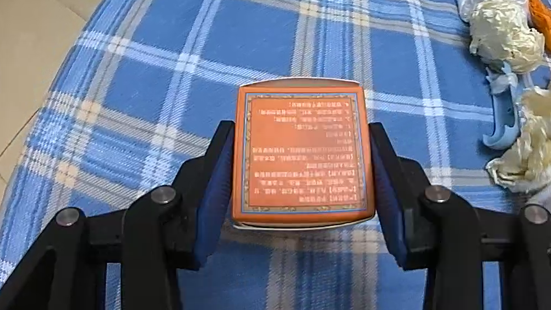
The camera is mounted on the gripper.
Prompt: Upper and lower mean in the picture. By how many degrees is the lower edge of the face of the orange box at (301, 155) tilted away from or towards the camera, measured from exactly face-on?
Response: towards by 16 degrees

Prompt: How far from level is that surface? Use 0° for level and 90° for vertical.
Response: 11 degrees

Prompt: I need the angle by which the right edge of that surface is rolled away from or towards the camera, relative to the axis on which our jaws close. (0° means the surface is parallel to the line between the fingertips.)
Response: away by 2 degrees

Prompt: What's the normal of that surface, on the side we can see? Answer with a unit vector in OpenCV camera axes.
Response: (-0.04, -0.27, -0.96)

